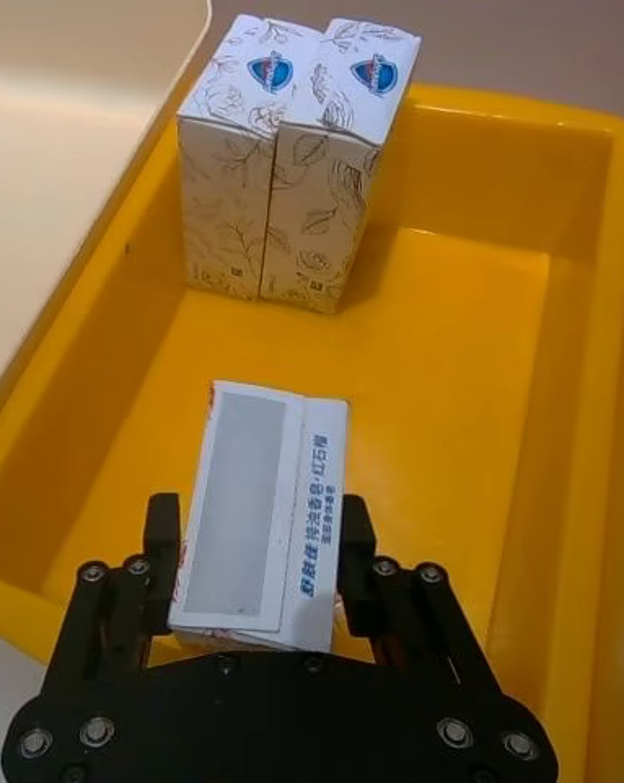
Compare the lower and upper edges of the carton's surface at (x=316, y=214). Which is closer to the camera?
the upper edge
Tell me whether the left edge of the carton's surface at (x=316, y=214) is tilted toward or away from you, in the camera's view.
away from me
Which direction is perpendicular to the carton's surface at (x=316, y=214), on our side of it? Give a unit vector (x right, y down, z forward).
(-0.28, 0.83, -0.48)
